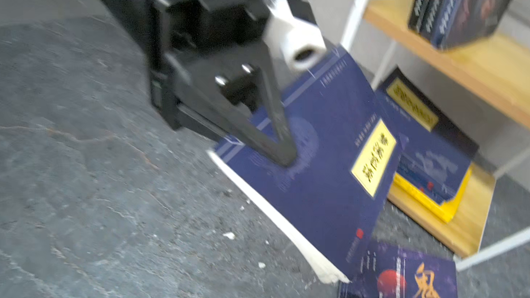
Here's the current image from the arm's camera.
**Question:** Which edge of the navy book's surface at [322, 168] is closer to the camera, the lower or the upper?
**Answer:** The lower edge.

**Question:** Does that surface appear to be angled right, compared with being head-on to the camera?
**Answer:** Yes.

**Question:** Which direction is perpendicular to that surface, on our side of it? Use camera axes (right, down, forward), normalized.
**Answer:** (0.42, -0.38, -0.82)

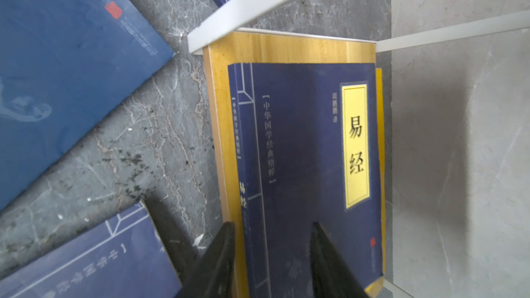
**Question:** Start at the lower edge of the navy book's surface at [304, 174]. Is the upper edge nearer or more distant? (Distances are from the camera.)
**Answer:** Nearer.

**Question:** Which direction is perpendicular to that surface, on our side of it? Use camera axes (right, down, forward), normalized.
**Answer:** (0.54, 0.18, -0.82)

